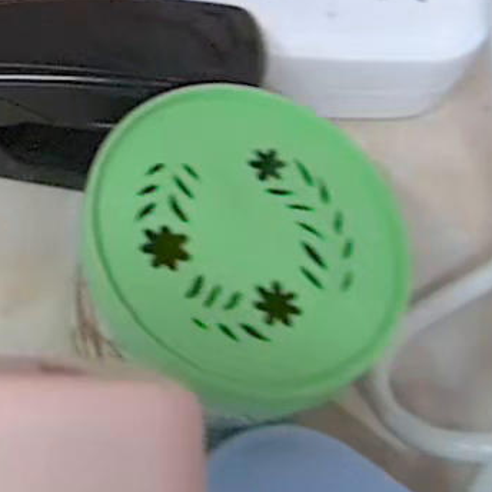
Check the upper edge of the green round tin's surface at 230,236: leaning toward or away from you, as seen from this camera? Away from me.
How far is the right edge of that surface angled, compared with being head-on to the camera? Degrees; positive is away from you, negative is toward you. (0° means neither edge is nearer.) 18
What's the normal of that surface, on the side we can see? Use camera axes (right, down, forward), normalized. x=0.30, y=-0.40, z=-0.86
